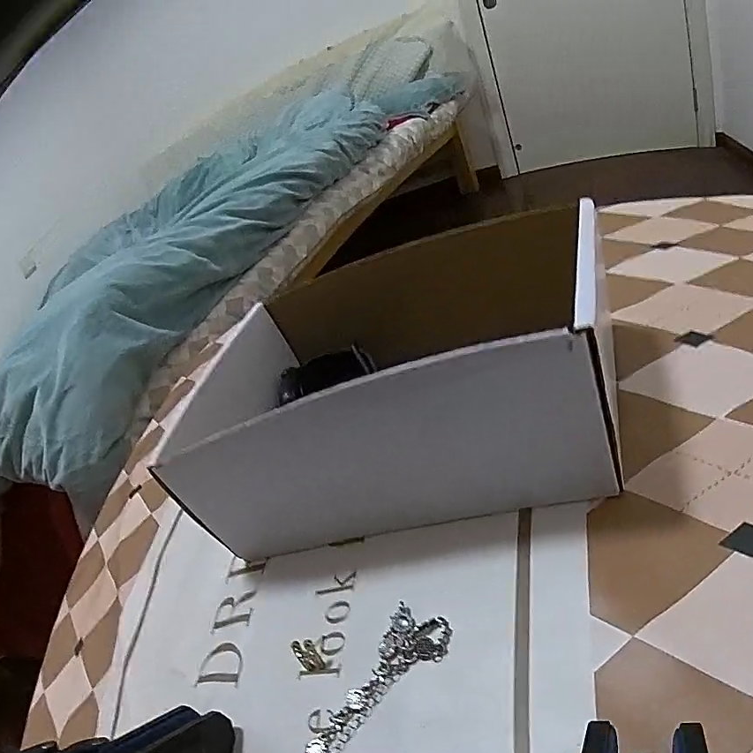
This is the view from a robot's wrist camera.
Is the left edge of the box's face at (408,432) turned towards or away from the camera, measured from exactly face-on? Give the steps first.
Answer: Normal (right, down, forward): x=-0.23, y=0.61, z=-0.76
Result: Away from the camera
